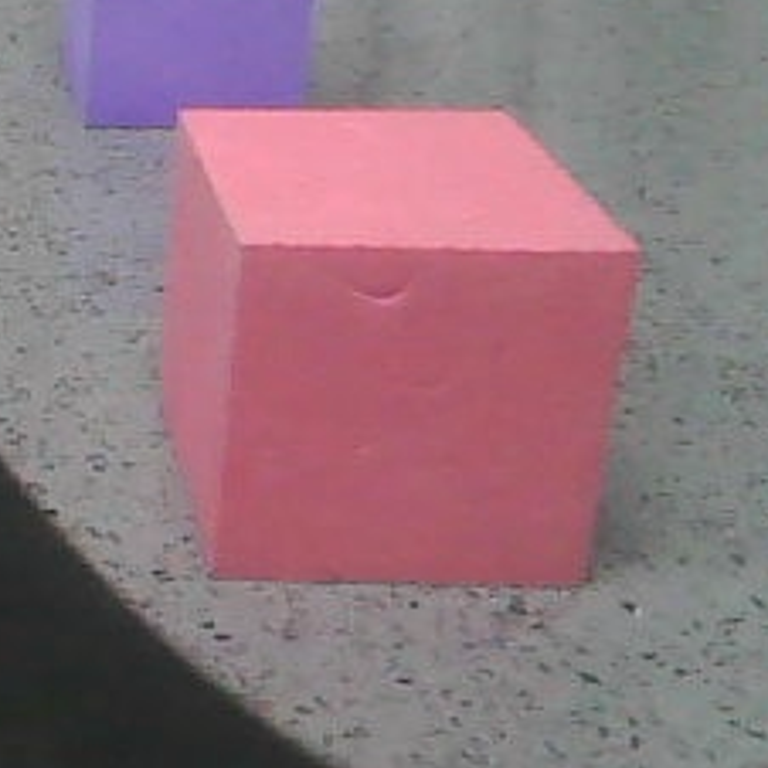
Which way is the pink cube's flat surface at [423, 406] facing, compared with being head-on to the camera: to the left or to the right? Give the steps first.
Normal (right, down, forward): x=0.20, y=0.49, z=-0.85
Result: Right
